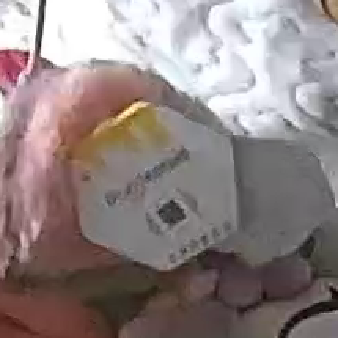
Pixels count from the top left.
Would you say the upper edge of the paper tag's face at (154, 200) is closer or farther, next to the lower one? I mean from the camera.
closer
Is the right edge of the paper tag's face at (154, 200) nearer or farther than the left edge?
nearer
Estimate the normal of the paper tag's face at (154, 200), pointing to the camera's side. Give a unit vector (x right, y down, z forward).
[-0.21, 0.38, -0.90]
